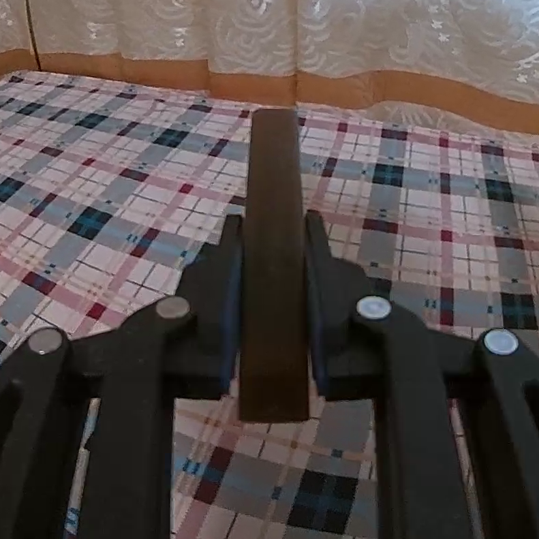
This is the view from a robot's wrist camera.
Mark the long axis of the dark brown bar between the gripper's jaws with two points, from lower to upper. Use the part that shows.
274,422 and 275,109
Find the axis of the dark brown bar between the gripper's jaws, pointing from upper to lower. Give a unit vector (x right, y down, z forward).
x=-0.01, y=0.92, z=-0.40
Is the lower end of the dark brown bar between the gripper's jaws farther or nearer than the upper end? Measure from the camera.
Nearer
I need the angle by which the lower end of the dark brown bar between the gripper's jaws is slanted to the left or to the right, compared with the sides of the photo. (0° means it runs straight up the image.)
0 degrees
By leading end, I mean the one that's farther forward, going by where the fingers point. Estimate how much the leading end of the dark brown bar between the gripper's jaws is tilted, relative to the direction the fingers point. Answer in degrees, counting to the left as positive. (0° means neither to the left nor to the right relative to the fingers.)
-1
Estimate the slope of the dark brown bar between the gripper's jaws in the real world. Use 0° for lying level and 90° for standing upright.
17 degrees
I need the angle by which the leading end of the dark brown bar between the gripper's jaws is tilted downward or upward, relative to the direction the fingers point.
31 degrees upward
